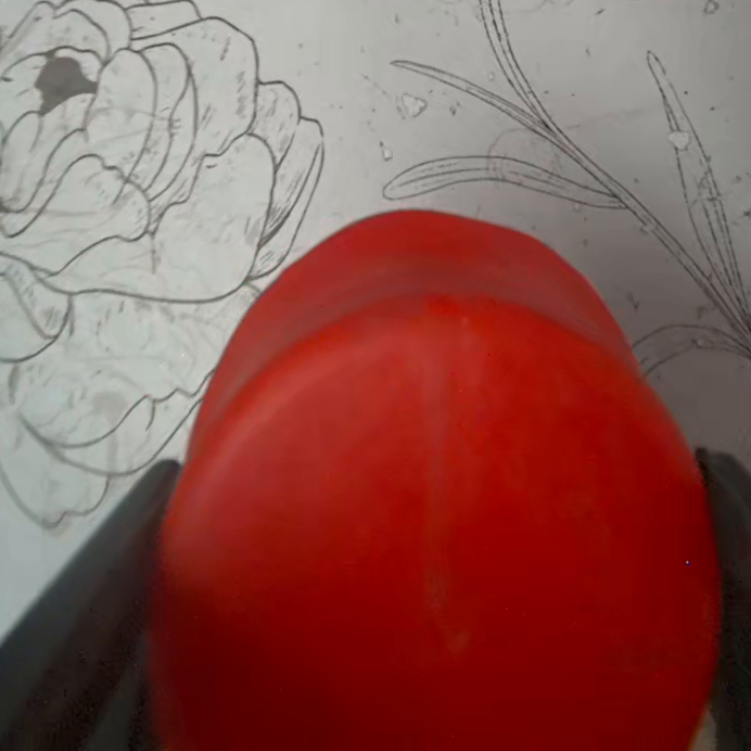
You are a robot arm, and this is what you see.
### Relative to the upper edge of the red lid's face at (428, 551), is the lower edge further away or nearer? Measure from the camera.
further away

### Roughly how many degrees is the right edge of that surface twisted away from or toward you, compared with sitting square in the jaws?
away by 5 deg

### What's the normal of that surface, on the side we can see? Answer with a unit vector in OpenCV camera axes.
[-0.01, 0.31, -0.95]

